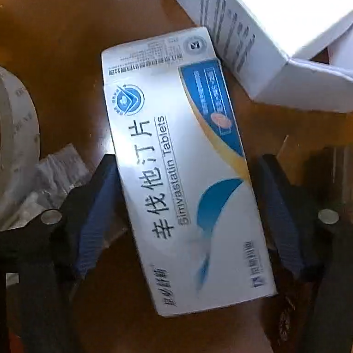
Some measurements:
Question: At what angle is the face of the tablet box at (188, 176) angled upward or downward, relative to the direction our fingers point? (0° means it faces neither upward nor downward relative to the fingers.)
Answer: 31 deg up

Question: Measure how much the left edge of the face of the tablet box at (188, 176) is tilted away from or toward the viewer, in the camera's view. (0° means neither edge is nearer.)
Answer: 1 deg away

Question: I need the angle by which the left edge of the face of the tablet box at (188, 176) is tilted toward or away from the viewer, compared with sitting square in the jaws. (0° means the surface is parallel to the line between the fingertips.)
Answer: 1 deg away

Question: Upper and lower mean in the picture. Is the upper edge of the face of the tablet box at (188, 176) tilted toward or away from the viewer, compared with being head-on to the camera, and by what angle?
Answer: 2 deg toward

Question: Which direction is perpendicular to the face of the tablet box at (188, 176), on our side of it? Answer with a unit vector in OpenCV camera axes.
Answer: (-0.06, 0.03, -1.00)

